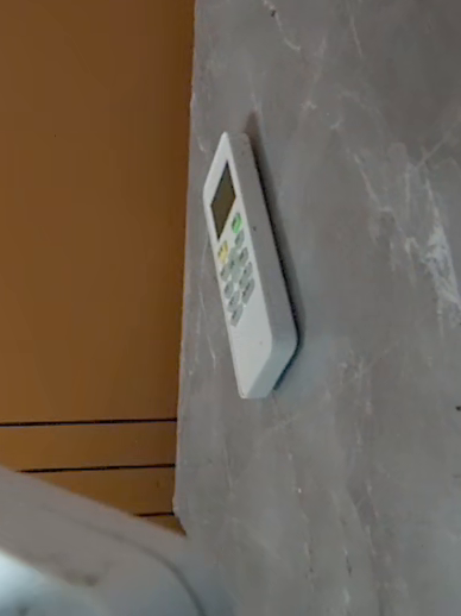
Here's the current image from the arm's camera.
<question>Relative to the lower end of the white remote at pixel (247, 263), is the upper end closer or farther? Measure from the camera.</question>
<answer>Farther</answer>
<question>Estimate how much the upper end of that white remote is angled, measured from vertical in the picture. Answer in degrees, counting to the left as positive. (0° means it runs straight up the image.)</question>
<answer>10</answer>
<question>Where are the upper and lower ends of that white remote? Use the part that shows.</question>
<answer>(224, 133) and (272, 395)</answer>
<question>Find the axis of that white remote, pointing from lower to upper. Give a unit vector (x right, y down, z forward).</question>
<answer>x=-0.15, y=-0.87, z=0.47</answer>
